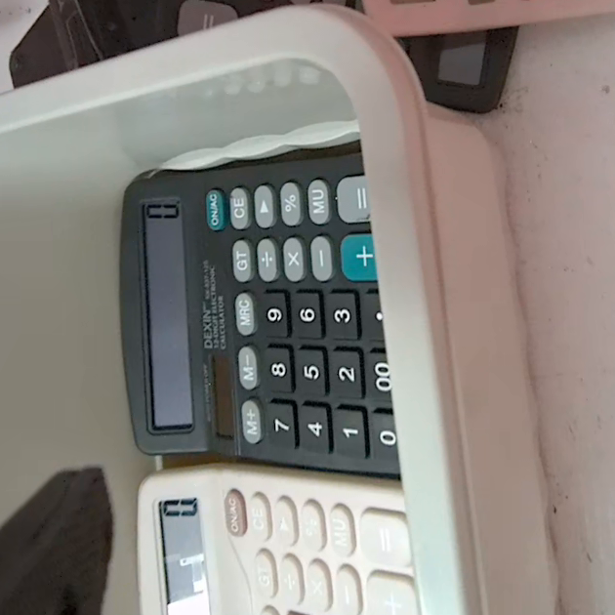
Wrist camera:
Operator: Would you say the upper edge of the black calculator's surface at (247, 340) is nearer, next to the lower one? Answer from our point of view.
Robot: Yep
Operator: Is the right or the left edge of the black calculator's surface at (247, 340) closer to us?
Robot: Right
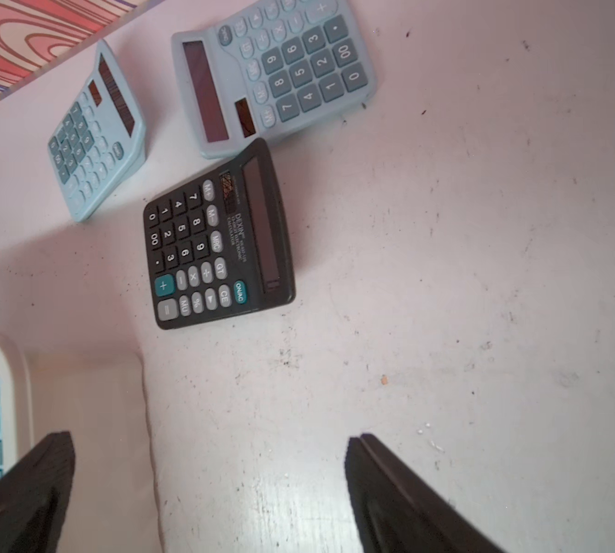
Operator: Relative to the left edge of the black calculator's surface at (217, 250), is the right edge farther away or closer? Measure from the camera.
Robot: Closer
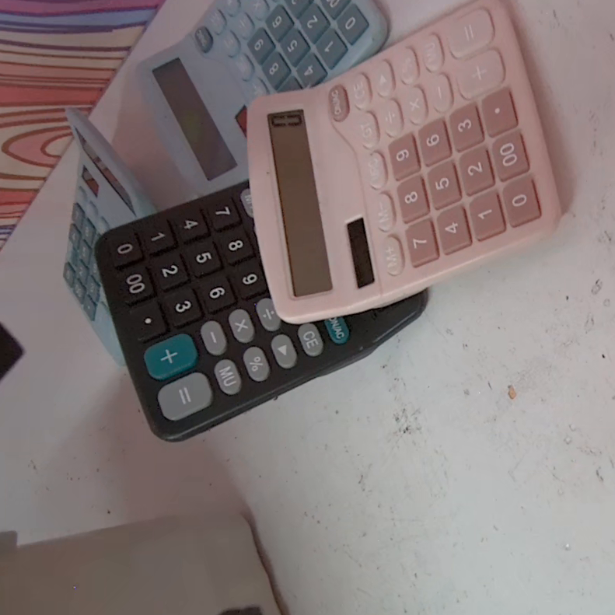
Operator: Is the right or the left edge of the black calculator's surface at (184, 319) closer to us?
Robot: Right
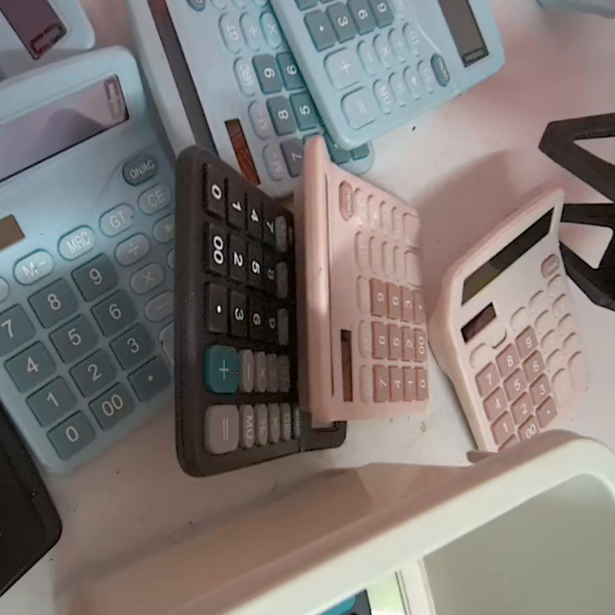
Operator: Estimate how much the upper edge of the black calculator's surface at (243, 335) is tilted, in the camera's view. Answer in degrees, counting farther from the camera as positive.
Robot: 4
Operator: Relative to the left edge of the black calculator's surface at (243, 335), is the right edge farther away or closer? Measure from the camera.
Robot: Farther away
